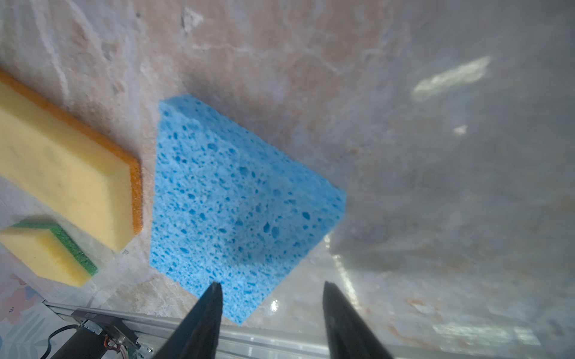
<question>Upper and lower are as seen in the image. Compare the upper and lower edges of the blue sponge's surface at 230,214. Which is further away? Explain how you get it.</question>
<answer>Normal (right, down, forward): x=-0.27, y=0.49, z=-0.83
Result: Lower.</answer>
